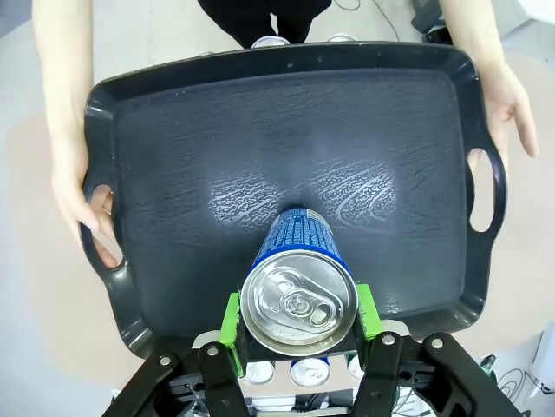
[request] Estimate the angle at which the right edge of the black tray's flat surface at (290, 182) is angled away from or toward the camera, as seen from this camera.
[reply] 0°
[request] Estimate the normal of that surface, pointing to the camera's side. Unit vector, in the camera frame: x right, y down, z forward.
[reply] (-0.03, 0.16, -0.99)
